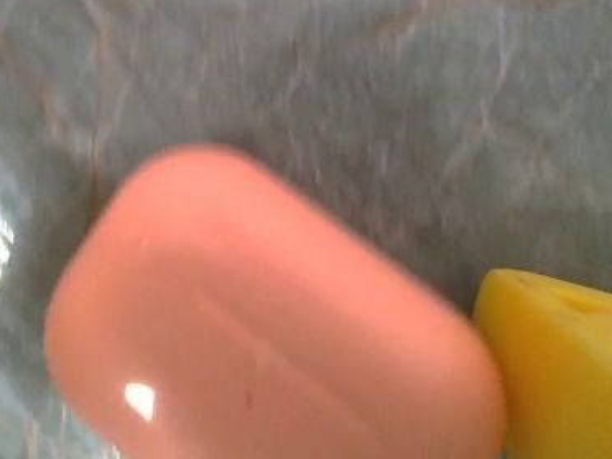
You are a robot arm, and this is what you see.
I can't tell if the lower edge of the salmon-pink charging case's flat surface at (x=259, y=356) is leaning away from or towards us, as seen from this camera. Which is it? away from us
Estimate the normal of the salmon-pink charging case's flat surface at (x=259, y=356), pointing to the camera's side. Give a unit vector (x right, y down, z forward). x=0.02, y=0.21, z=-0.98
